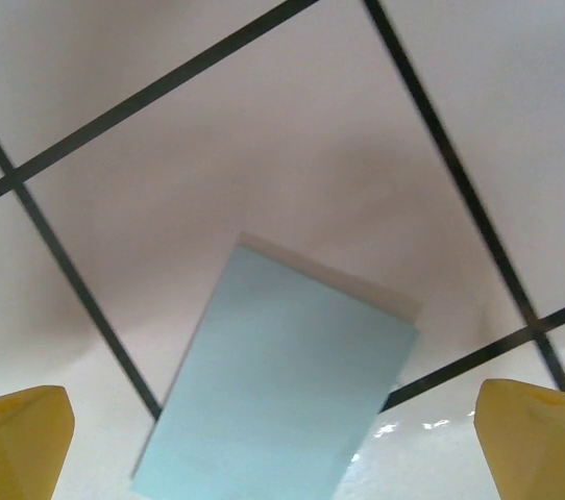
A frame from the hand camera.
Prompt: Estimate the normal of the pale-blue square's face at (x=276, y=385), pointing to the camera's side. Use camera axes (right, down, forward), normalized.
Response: [-0.01, 0.11, -0.99]

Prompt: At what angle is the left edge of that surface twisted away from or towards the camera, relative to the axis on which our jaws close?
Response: 3° away

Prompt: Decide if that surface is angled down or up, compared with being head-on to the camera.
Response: down

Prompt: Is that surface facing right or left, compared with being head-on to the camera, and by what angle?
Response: 2° left

